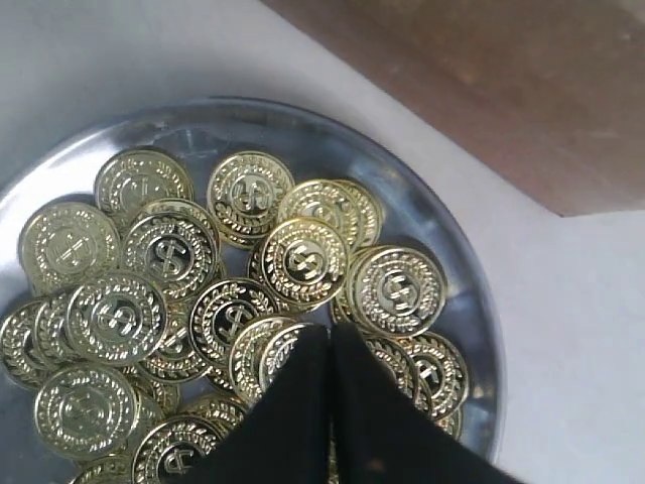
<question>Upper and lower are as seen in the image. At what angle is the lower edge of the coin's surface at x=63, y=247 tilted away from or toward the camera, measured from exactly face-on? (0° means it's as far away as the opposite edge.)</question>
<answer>0°</answer>
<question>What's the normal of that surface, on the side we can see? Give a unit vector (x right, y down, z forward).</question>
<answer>x=0.11, y=0.00, z=-0.99</answer>
